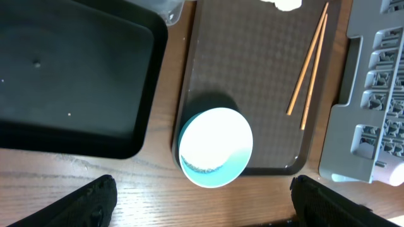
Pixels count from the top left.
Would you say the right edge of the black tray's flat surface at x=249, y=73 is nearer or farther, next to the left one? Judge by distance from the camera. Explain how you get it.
Normal (right, down, forward): x=0.40, y=0.13, z=-0.91
Result: Farther
